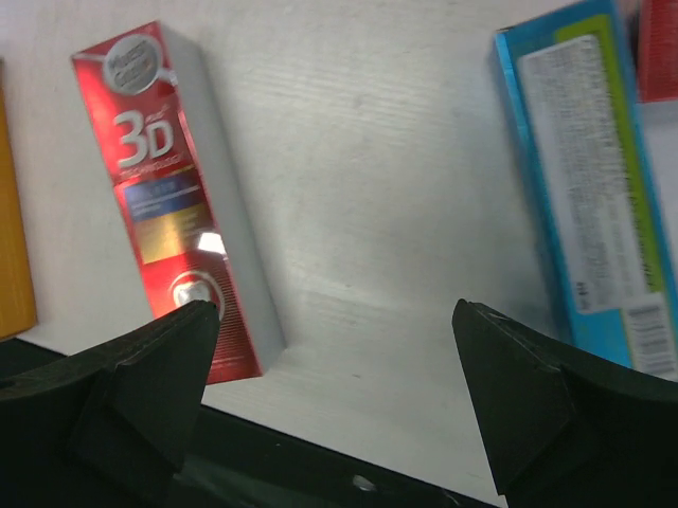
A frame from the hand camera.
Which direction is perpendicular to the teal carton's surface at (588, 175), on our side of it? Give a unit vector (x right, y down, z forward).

x=-0.23, y=0.17, z=-0.96

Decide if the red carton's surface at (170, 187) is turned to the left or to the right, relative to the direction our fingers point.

left

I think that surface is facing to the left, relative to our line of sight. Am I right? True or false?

true

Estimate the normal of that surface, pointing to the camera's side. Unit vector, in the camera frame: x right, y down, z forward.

x=-0.17, y=0.15, z=-0.97

